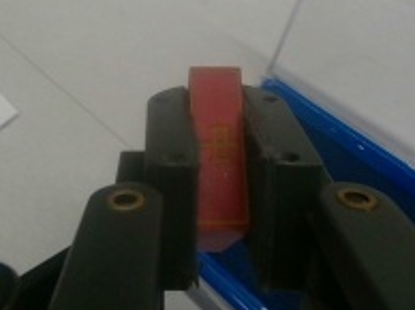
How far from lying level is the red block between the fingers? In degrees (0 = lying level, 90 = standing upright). 7 deg
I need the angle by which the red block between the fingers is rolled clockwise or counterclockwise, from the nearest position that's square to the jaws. 0 deg
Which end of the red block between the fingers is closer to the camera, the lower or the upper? the lower end
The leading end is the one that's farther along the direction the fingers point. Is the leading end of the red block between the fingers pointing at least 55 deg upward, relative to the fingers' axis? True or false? false
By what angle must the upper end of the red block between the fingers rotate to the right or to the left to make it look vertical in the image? turn it 3 deg to the right
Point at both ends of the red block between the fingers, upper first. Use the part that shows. <218, 66> and <226, 251>
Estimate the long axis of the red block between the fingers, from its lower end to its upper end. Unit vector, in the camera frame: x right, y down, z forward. (-0.03, -0.94, 0.33)
